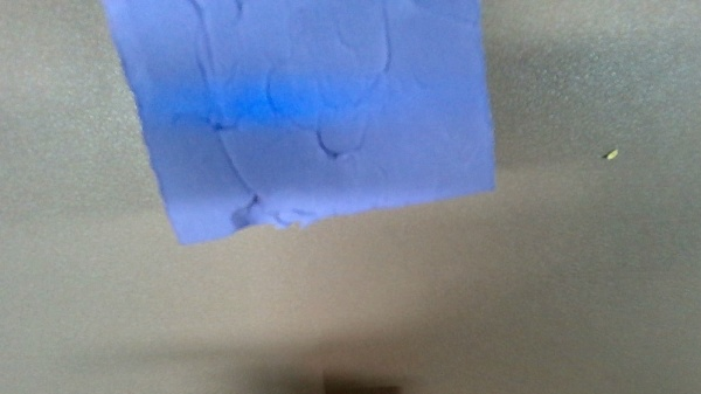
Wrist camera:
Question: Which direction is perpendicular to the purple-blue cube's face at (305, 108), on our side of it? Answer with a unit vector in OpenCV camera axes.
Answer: x=-0.01, y=0.15, z=-0.99

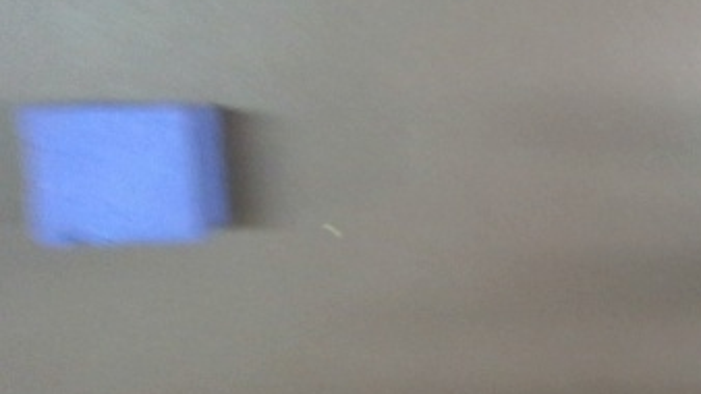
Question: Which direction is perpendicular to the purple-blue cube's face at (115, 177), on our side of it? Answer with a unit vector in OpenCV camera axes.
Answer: x=-0.05, y=0.08, z=-1.00

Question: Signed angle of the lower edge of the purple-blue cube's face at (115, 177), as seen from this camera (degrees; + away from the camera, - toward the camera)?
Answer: 3

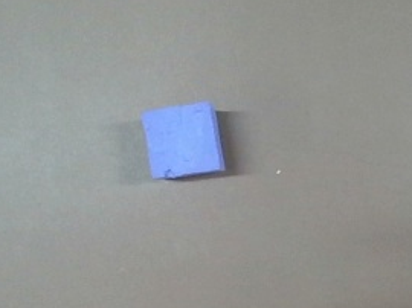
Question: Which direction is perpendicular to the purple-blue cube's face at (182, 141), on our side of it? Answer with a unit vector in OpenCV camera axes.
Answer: x=-0.11, y=-0.10, z=-0.99

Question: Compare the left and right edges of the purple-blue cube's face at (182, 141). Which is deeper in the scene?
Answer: Left

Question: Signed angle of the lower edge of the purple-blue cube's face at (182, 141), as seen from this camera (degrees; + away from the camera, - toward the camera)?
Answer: -7

